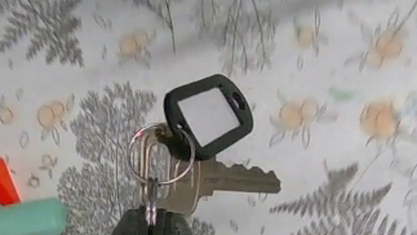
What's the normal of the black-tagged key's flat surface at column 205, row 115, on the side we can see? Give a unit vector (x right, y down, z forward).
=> (0.78, -0.43, -0.46)
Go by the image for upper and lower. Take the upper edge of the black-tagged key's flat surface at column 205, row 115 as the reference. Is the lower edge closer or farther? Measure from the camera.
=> Closer
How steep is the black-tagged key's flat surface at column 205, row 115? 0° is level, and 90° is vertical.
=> 64 deg
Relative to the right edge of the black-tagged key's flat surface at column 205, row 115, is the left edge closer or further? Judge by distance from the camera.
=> Closer
